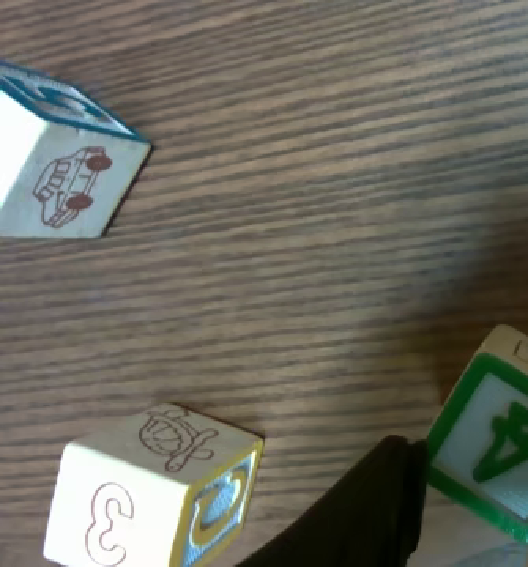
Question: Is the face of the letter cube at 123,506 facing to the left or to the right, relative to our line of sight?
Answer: Left.

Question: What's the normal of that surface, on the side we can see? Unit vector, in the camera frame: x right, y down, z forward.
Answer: (-0.51, 0.05, -0.86)

